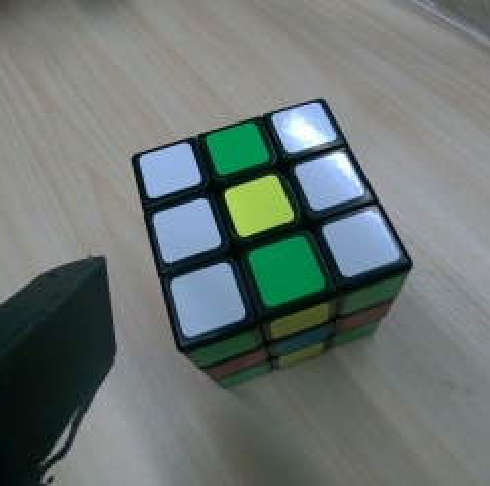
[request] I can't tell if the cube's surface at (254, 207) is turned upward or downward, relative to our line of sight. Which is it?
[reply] upward
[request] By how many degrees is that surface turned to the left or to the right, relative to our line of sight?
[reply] to the left by 7°
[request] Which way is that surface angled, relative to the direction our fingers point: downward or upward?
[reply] upward
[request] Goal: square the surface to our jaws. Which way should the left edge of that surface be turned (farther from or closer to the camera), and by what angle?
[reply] turn it closer to the camera by 4°
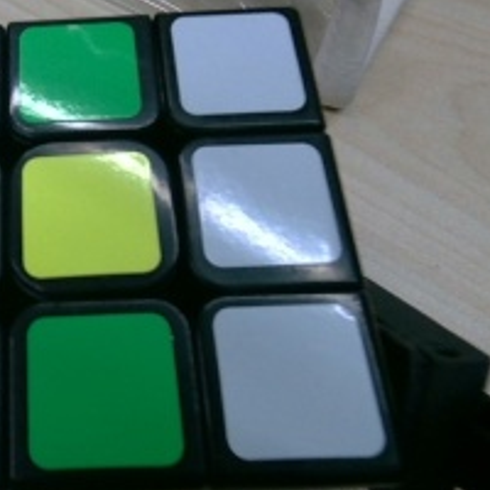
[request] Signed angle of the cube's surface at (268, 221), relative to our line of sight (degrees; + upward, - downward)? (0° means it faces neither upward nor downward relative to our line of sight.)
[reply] 23
